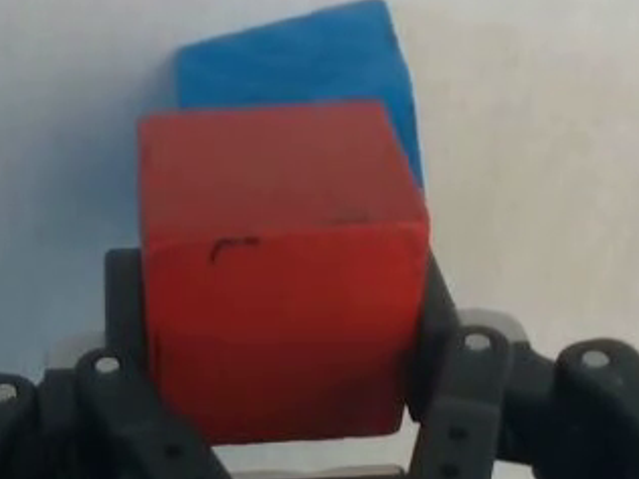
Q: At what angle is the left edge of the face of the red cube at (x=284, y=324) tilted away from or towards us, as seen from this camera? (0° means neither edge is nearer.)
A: Towards by 6°.
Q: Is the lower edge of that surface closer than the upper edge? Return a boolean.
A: False
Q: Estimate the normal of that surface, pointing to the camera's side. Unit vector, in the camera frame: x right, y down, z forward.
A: [0.11, 0.54, -0.83]
